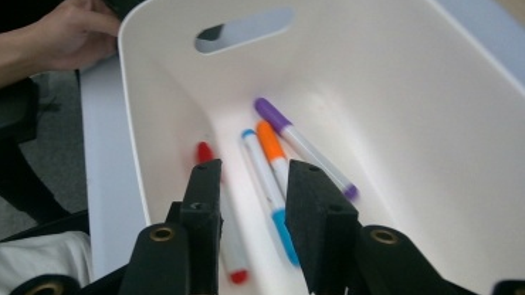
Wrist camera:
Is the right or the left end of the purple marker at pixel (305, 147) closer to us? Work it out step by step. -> Ends: right (356, 196); left (256, 101)
Axis, left to right (right, down, forward): [0.66, 0.68, -0.31]
Result: the right end
